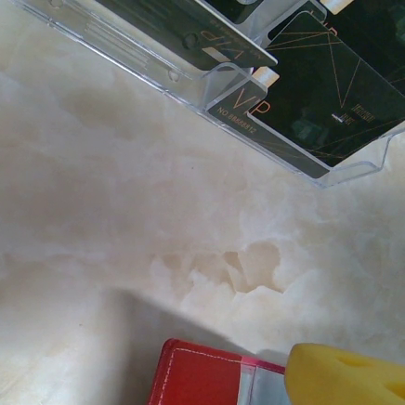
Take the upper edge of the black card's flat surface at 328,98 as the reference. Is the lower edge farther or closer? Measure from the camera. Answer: Farther
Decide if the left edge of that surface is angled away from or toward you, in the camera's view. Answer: Toward me
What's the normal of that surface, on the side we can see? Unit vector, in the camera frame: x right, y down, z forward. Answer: (0.15, 0.74, -0.66)
